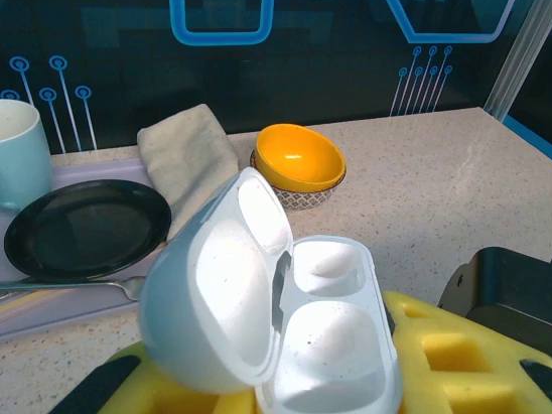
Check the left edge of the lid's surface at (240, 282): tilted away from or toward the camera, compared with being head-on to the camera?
Toward the camera
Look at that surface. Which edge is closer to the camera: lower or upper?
The lower edge
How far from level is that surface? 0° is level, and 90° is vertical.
54°
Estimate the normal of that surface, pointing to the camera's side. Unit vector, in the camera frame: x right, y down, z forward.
x=0.85, y=-0.43, z=-0.30
